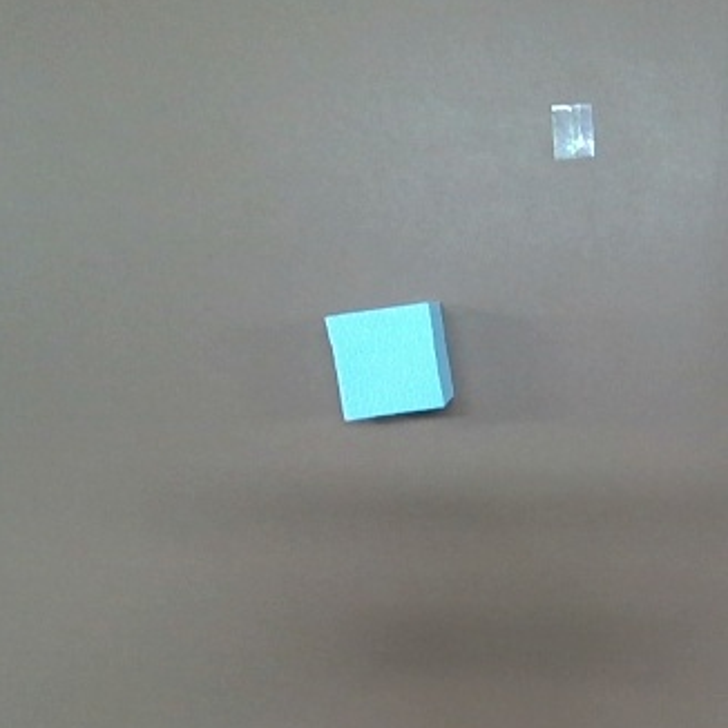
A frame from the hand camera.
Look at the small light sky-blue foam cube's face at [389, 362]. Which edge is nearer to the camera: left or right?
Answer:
The right edge
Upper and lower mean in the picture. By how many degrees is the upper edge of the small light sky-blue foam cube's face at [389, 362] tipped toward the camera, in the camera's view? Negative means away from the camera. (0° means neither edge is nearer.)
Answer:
4
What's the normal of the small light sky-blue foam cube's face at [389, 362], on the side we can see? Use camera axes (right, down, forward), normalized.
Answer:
[-0.21, 0.07, -0.98]
